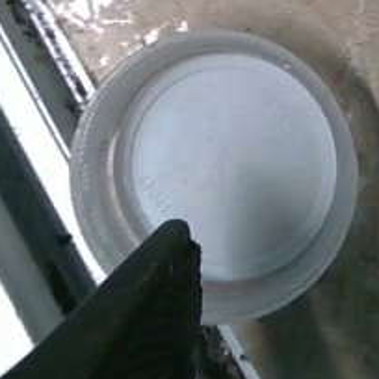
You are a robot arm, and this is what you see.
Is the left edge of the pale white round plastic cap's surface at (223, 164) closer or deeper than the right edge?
Deeper.

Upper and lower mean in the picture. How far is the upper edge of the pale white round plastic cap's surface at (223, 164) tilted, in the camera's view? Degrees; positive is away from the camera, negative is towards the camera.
-8

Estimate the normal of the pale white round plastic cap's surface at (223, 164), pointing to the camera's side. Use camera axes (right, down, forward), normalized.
x=-0.23, y=0.16, z=-0.96

